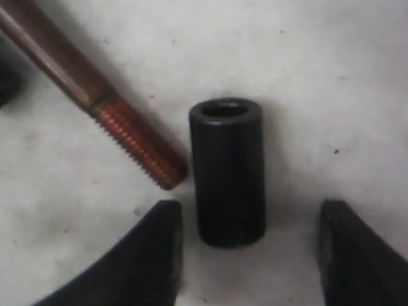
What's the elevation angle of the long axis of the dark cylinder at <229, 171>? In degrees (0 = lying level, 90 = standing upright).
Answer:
2 degrees
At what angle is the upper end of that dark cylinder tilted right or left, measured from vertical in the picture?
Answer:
left by 3 degrees
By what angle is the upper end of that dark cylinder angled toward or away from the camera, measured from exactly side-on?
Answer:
toward by 23 degrees
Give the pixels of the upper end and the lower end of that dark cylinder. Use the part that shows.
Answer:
<225, 98> and <233, 247>
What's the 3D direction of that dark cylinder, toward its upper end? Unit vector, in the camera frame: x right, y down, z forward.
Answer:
[-0.07, -0.94, -0.34]
